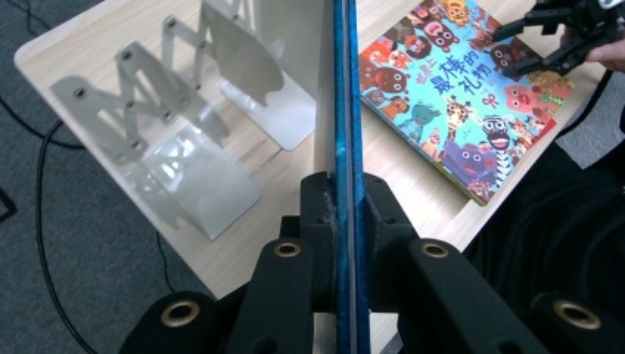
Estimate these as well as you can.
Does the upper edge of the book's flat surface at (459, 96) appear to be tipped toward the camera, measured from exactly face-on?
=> No.
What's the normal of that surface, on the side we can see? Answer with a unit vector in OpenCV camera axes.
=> x=0.13, y=-0.30, z=-0.95
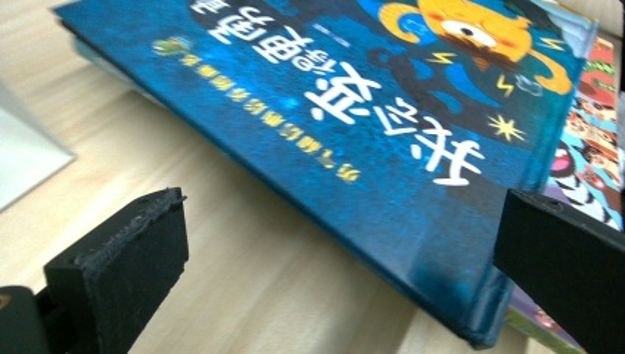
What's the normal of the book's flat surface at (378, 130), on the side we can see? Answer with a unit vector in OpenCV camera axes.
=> x=0.16, y=-0.56, z=-0.81
